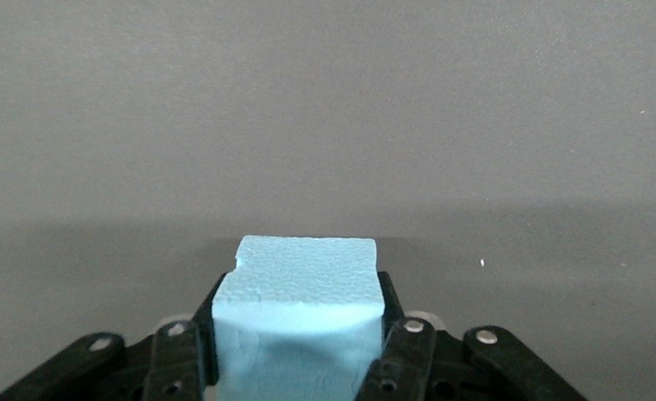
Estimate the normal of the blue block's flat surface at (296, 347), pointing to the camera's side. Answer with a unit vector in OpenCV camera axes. x=0.01, y=0.23, z=-0.97
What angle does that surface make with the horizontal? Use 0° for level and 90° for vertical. 6°
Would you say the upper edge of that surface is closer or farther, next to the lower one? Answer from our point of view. closer
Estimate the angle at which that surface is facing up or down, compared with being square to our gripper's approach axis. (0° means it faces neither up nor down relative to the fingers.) 2° down
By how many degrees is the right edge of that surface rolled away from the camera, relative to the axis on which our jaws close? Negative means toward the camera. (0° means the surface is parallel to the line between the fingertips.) 1
